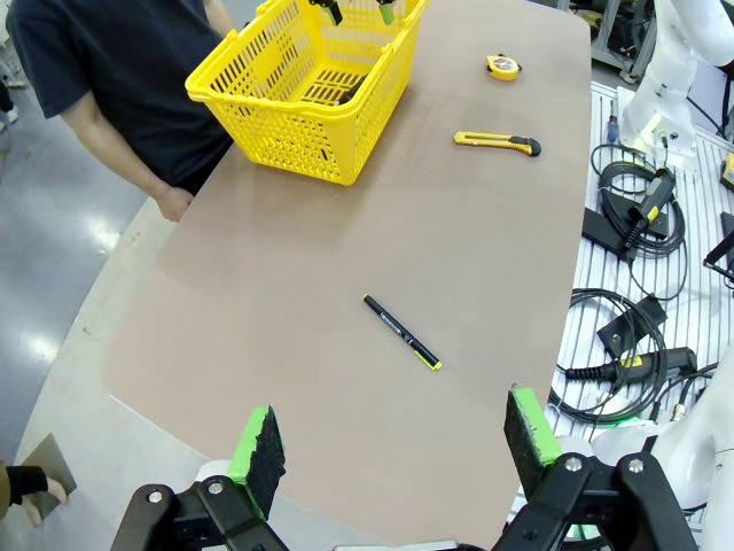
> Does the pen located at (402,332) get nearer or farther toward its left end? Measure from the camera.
Farther.
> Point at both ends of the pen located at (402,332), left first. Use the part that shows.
(365,295) and (439,368)
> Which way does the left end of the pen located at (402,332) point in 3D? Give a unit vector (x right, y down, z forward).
x=-0.68, y=-0.65, z=0.35
